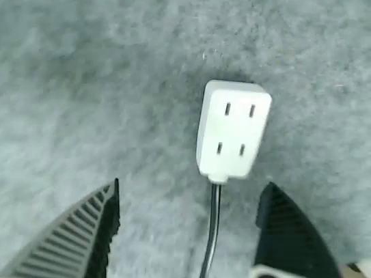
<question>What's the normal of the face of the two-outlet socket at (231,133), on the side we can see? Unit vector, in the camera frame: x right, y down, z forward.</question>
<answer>[0.04, 0.42, -0.91]</answer>
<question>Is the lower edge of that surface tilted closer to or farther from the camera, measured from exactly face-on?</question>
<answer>farther from the camera</answer>
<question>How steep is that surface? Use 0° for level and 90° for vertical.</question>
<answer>2 degrees</answer>
